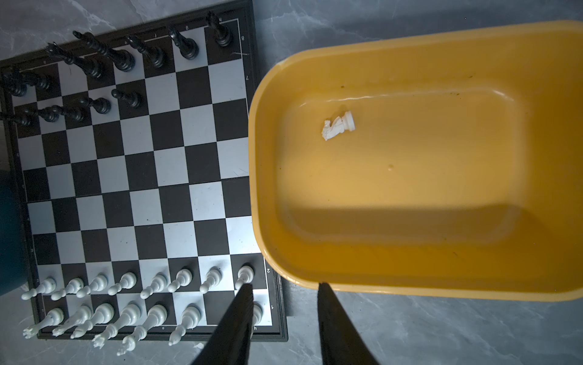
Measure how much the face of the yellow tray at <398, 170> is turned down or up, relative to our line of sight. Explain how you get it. Normal (right, down, forward): [-0.11, 0.08, -0.99]
Result: Down by 2 degrees.
